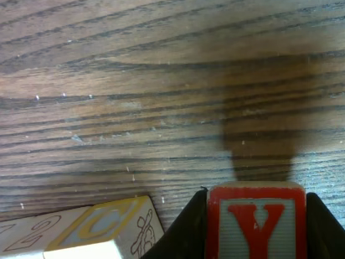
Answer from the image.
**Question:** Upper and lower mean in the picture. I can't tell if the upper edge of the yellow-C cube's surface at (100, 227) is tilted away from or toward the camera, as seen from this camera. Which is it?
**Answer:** Away

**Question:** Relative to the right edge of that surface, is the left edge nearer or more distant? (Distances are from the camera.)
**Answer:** More distant

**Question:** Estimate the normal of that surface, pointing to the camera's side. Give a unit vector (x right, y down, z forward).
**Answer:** x=-0.31, y=-0.92, z=-0.25

